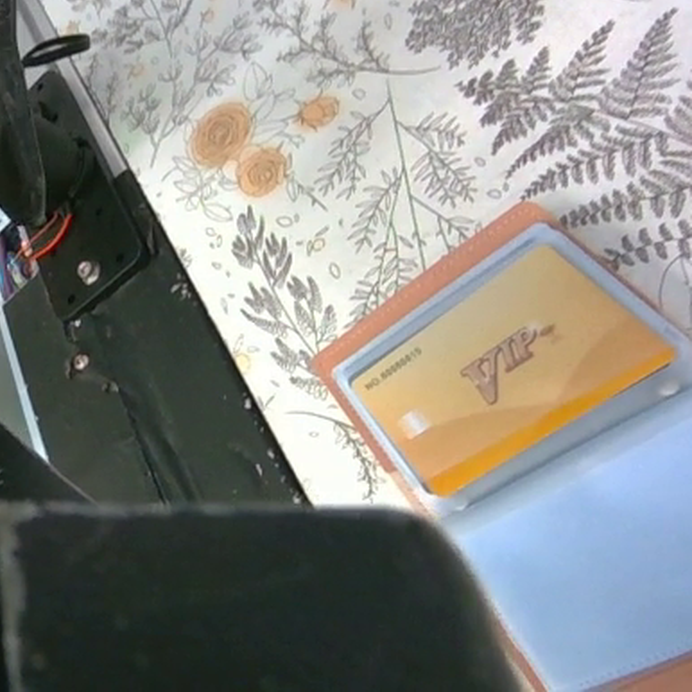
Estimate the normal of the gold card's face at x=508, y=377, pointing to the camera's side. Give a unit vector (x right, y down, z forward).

x=-0.41, y=-0.24, z=-0.88

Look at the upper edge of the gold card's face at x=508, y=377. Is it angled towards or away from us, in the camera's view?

Away from us

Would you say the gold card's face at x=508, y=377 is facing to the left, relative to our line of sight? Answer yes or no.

Yes

